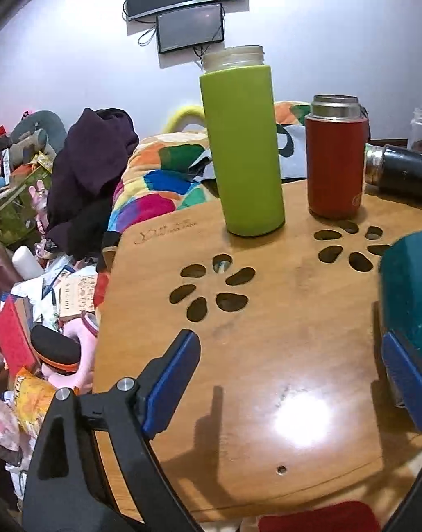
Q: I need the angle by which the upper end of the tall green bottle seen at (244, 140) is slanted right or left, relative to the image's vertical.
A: left by 6 degrees
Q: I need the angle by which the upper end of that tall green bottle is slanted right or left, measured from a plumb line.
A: right by 2 degrees
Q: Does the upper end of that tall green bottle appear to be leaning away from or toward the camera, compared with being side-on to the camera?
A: toward
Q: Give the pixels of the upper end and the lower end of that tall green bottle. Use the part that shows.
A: (237, 47) and (256, 235)
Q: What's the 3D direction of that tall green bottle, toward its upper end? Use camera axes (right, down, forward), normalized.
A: x=-0.24, y=-0.73, z=-0.64
